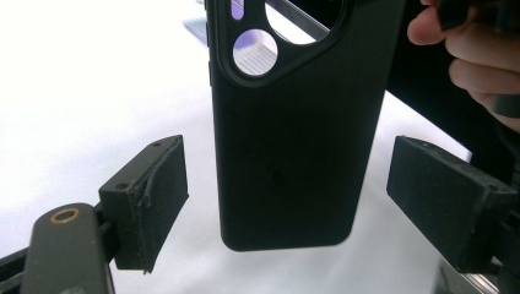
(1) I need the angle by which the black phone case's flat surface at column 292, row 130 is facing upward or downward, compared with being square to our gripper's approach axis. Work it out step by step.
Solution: Normal (right, down, forward): x=0.09, y=0.43, z=-0.90
Fingers: x=0.00, y=-0.30, z=0.95
Result: 8° downward
